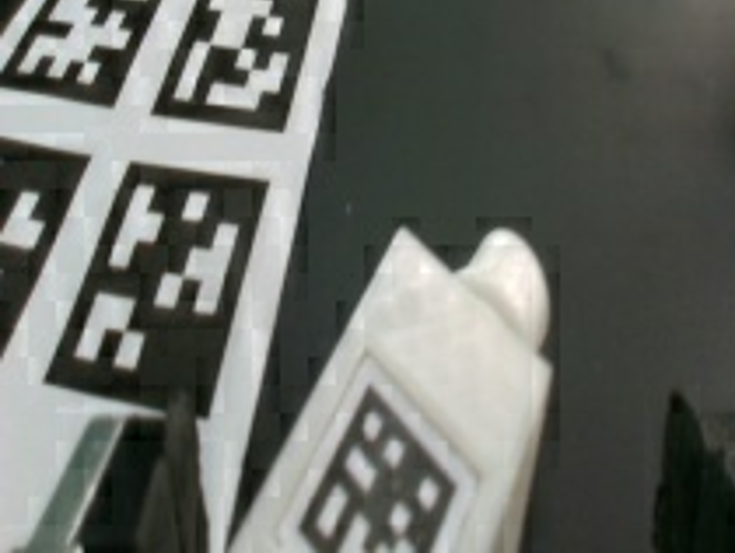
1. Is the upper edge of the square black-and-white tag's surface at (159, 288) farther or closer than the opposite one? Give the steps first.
Normal (right, down, forward): (-0.09, -0.63, -0.78)
Result: Farther.
